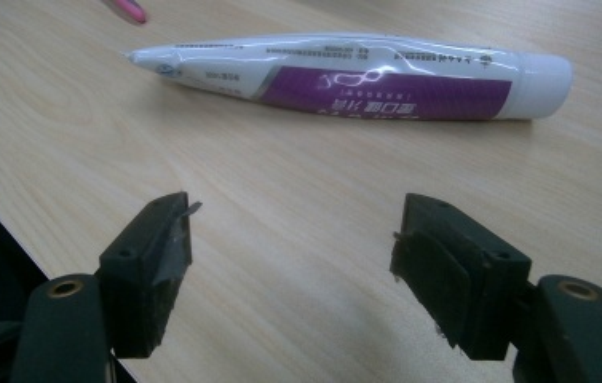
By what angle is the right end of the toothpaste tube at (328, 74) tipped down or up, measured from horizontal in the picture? Down by 4 degrees
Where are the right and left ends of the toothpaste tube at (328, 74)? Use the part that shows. (568, 91) and (128, 61)
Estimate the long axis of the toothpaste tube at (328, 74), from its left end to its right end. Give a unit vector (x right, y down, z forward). (0.99, 0.11, -0.02)
